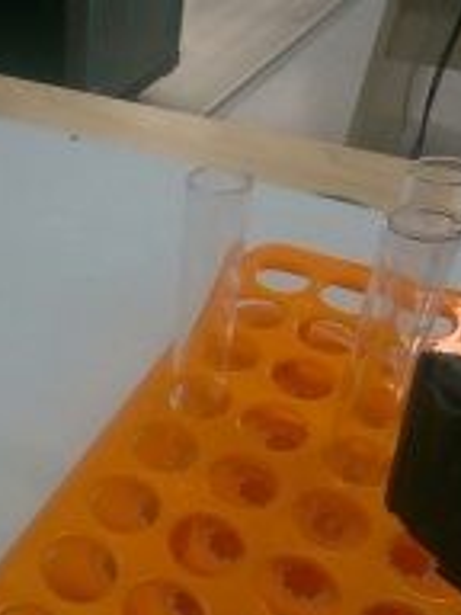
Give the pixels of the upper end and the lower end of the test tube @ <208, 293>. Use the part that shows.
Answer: <222, 168> and <195, 413>
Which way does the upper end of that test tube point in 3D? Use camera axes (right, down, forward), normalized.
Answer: x=0.09, y=-0.77, z=-0.63
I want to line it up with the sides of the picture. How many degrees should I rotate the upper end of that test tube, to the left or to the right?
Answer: Turn it left by 6 degrees.
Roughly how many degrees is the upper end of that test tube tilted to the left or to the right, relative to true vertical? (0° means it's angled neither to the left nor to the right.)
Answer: Left by 3 degrees.
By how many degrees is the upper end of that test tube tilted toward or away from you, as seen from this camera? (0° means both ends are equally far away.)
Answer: Toward by 40 degrees.
